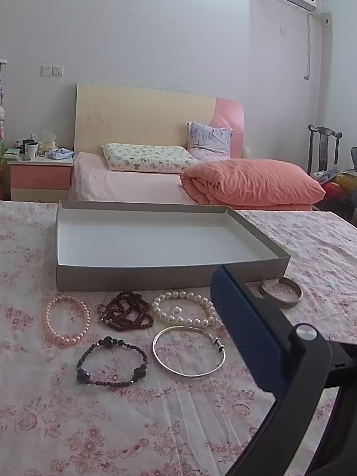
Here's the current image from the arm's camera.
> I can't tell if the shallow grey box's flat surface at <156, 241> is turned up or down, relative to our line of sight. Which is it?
Up
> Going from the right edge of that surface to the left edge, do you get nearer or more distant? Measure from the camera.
Nearer
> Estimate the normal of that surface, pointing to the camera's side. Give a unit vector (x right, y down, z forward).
(0.19, -0.88, -0.44)
